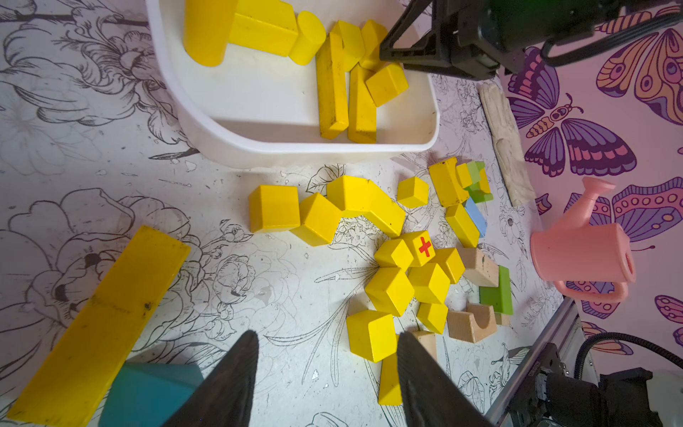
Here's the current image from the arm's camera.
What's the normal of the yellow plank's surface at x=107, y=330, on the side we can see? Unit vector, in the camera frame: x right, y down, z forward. (0.55, -0.20, -0.81)
